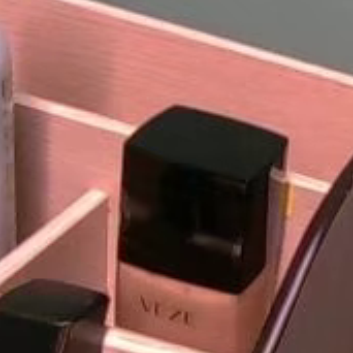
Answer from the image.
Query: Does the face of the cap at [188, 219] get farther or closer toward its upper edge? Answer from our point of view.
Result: closer
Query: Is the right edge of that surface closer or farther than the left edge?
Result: closer
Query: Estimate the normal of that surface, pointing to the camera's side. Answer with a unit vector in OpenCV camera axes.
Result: (-0.46, 0.49, -0.74)
